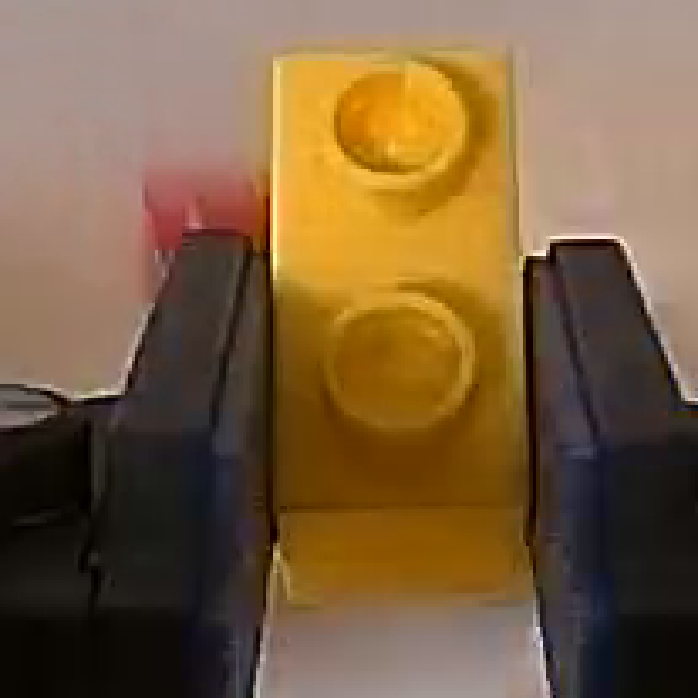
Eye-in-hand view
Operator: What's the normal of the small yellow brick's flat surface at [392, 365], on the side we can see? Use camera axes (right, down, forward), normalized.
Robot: [-0.04, -0.16, -0.99]
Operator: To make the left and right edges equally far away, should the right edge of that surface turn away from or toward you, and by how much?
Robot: Turn it away from me by 1 deg.
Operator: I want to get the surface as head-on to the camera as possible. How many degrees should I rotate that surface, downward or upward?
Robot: Turn it down by 9 deg.
